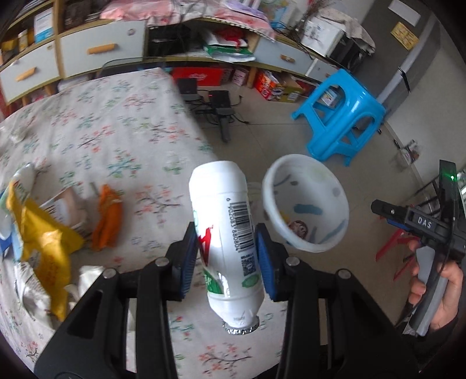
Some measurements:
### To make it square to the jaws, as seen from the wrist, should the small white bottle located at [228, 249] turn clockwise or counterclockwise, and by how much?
turn it 11° clockwise

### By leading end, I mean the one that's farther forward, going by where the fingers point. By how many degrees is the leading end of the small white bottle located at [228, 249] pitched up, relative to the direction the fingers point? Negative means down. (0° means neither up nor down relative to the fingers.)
61

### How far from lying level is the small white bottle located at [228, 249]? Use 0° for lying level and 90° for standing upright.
13°

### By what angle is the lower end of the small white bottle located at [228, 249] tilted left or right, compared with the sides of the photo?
10° right

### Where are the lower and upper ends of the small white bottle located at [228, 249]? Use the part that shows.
[243, 334] and [214, 161]

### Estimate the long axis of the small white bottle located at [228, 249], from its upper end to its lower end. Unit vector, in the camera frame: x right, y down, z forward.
[0.17, 0.97, -0.20]

